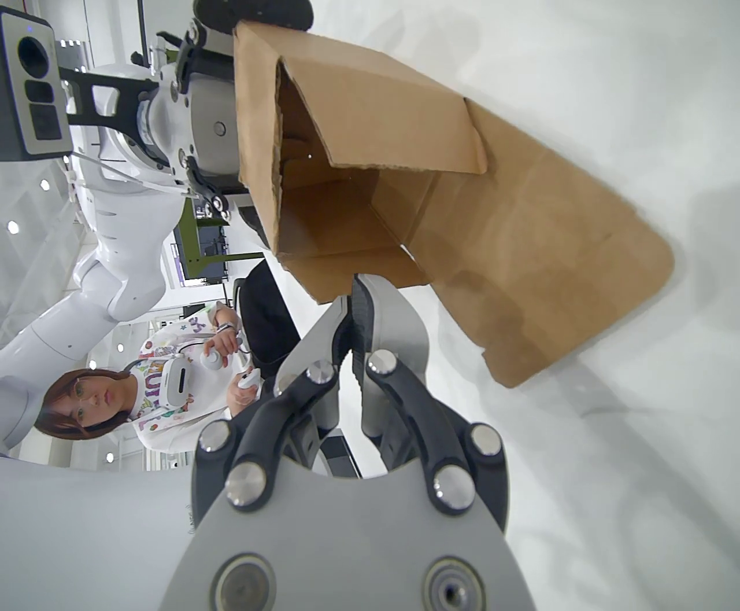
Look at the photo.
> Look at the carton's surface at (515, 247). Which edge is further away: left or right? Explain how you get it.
Normal (right, down, forward): (-0.85, 0.21, -0.49)
Result: Left.
